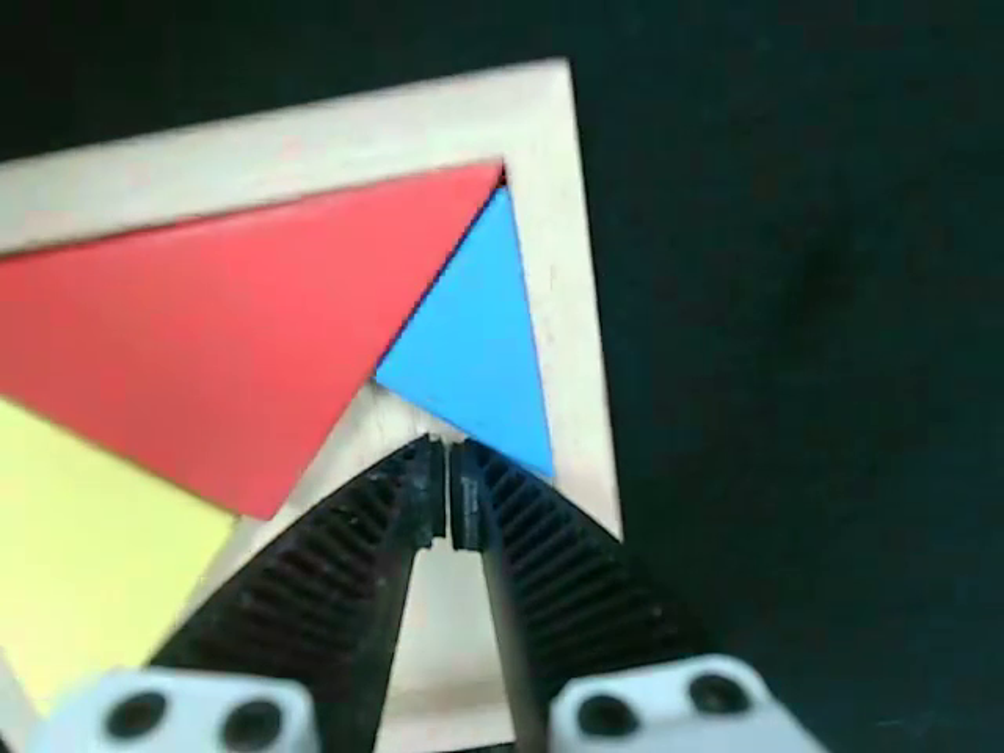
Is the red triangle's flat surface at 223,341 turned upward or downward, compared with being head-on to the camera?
Down.
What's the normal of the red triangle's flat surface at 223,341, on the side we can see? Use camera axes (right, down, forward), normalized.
[0.13, 0.38, -0.91]
